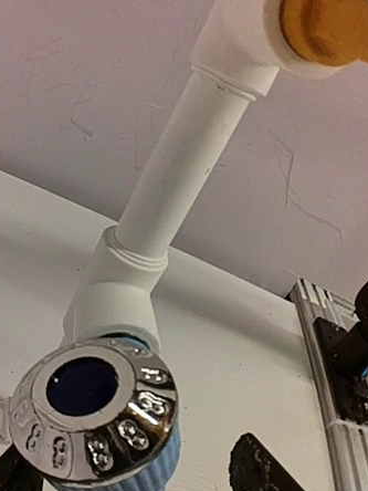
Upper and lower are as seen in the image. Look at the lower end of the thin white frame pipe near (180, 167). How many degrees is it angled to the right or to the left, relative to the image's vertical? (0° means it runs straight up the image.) 28 degrees to the left
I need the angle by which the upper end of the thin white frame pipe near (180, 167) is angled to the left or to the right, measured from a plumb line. 3 degrees to the right
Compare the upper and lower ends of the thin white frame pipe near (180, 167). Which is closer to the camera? the upper end
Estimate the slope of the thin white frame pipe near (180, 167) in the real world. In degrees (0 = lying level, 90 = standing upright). 87 degrees
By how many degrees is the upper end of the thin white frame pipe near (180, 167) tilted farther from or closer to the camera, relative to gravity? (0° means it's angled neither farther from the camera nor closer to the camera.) 0 degrees
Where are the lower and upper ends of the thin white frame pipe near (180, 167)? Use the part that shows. (135, 253) and (225, 81)
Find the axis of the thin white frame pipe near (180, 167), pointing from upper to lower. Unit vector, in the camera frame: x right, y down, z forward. (-0.46, 0.78, 0.43)
